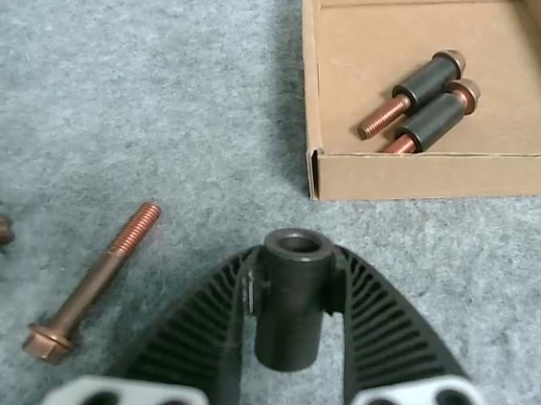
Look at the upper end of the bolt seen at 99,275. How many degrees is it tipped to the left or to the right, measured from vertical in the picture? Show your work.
Ends: upper 154,203; lower 37,358
Result: To the right by 37 deg.

